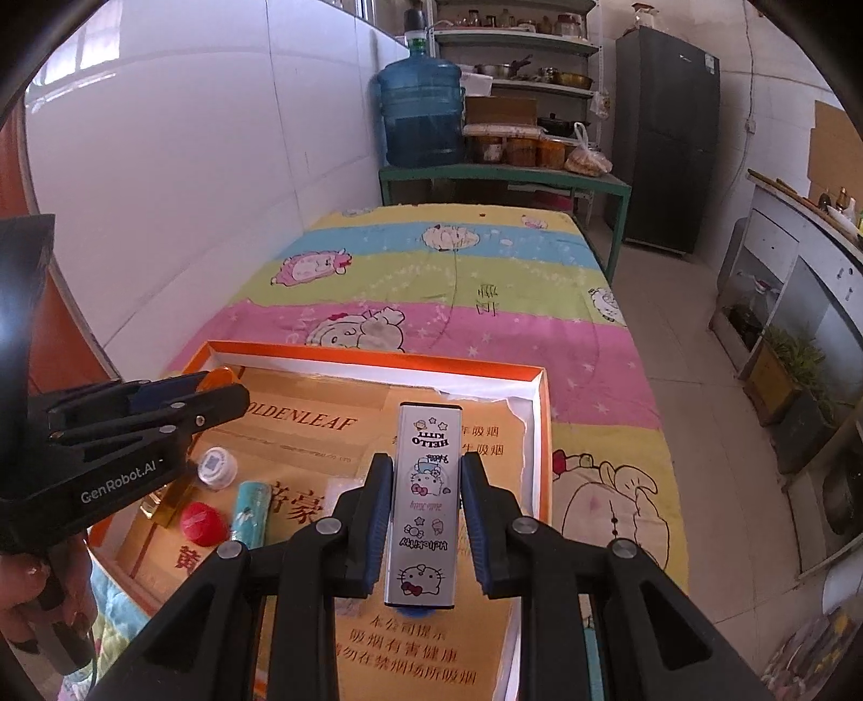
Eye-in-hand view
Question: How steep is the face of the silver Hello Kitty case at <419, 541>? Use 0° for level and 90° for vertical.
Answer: 17°

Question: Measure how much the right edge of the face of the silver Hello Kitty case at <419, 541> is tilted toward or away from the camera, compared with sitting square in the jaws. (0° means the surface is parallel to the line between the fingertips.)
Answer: 0°

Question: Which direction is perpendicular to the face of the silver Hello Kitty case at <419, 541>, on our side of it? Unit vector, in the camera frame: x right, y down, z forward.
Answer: [0.02, -0.53, -0.85]

